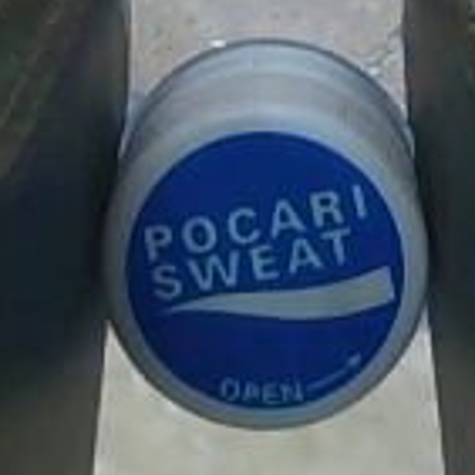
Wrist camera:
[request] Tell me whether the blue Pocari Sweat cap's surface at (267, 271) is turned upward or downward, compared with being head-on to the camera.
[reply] Downward.
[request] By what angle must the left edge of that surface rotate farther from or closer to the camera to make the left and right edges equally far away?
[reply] 0°.
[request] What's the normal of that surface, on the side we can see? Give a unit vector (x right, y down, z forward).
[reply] [-0.03, 0.38, -0.92]
